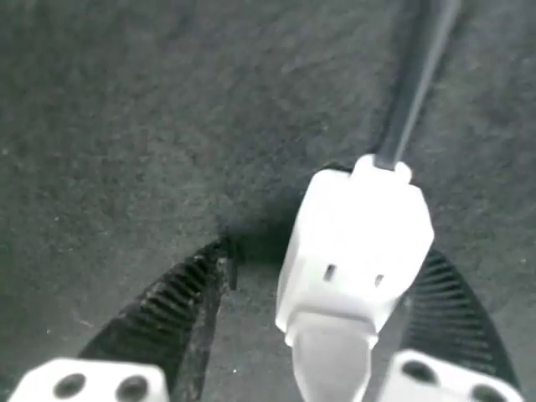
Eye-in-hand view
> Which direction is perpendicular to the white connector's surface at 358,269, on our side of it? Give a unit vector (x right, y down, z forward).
(-0.06, 0.43, -0.90)
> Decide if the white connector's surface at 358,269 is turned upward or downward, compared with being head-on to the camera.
downward
